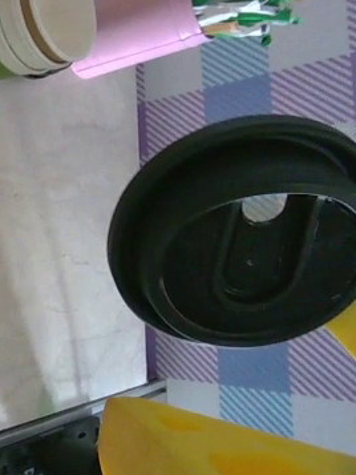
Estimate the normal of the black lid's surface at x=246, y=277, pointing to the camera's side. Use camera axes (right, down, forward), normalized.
[0.26, 0.47, -0.84]

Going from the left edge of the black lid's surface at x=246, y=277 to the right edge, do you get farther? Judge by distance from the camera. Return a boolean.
True

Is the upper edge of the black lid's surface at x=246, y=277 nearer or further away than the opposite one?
Nearer

